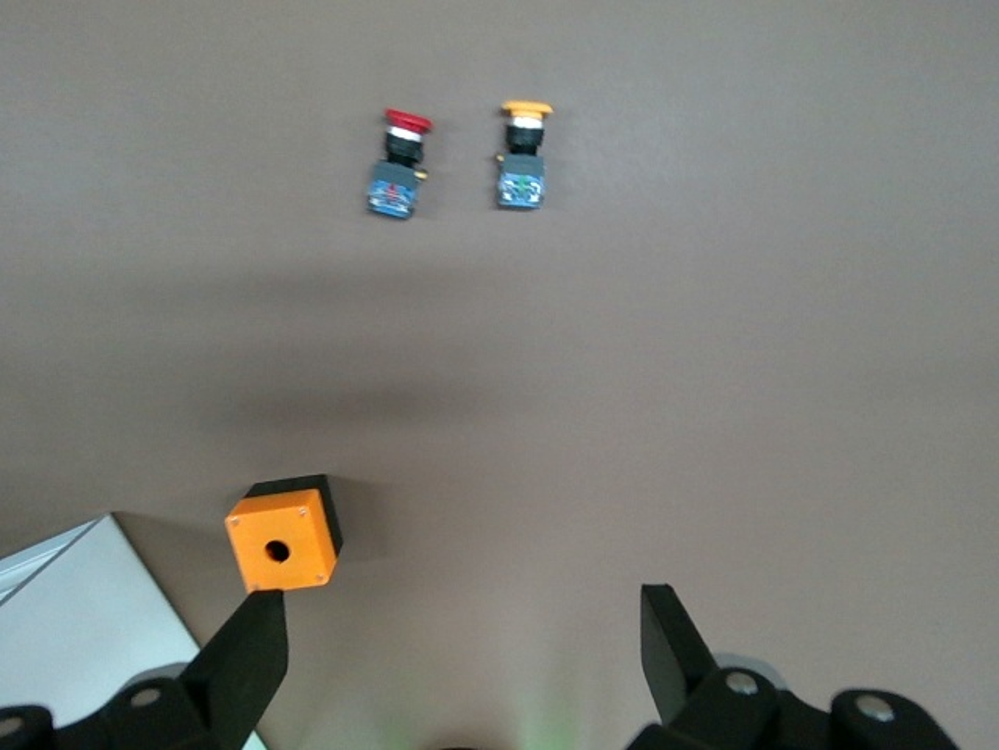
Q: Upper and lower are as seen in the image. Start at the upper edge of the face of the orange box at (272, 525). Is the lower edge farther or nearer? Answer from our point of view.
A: farther
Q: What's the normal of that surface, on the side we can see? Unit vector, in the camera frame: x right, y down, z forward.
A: (0.03, 0.28, -0.96)
